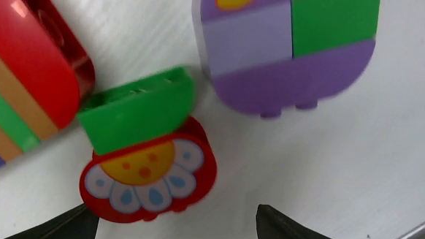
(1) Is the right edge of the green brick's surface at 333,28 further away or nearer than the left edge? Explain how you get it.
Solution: Normal (right, down, forward): x=0.18, y=0.33, z=-0.93
Result: further away
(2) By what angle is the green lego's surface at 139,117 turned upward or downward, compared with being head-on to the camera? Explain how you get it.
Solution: Normal (right, down, forward): x=0.14, y=0.31, z=-0.94
Result: 18° downward
